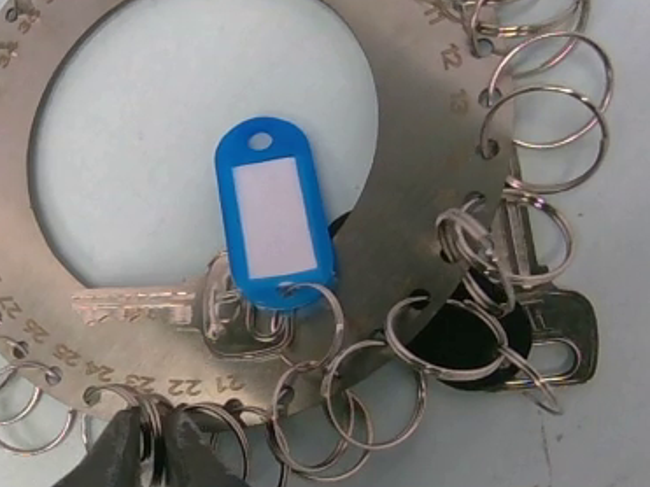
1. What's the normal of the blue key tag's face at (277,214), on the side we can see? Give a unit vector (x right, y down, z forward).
x=0.00, y=-0.37, z=-0.93
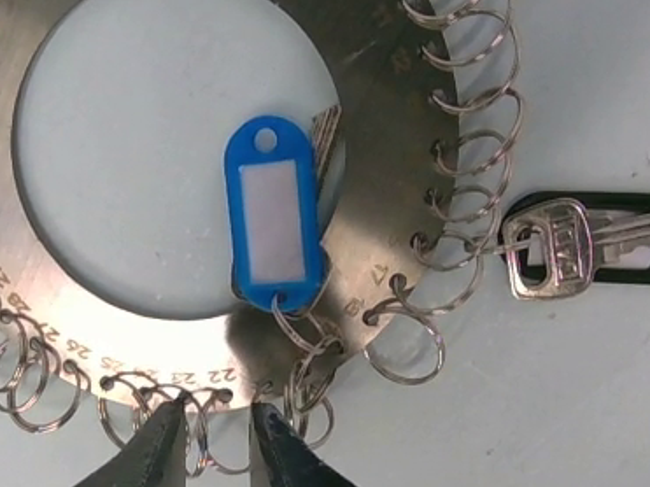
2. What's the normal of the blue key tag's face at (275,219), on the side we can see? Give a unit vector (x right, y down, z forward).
x=0.04, y=0.04, z=-1.00
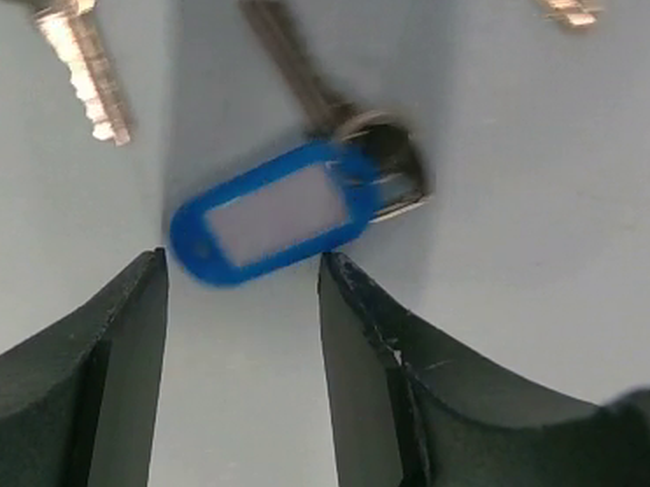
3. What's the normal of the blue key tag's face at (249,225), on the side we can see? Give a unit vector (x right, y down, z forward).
x=-0.06, y=0.49, z=-0.87
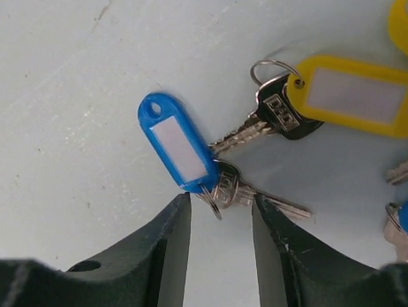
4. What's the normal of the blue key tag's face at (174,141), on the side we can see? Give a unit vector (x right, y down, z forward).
x=-0.33, y=0.45, z=-0.83
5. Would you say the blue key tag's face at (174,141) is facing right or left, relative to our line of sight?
Left.
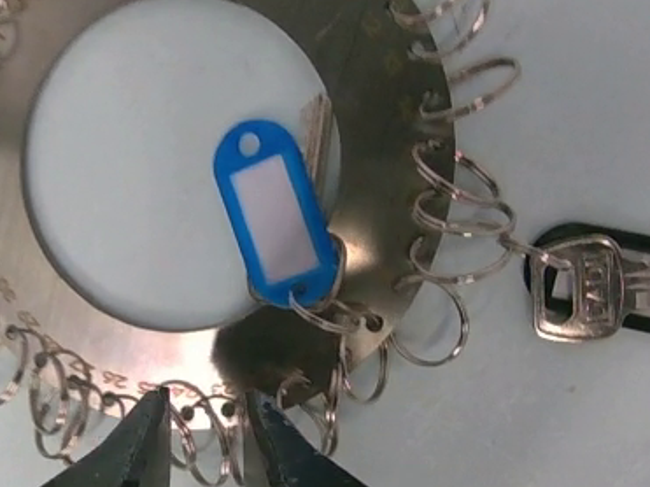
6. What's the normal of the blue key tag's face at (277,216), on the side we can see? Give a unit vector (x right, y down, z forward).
x=-0.05, y=-0.06, z=-1.00
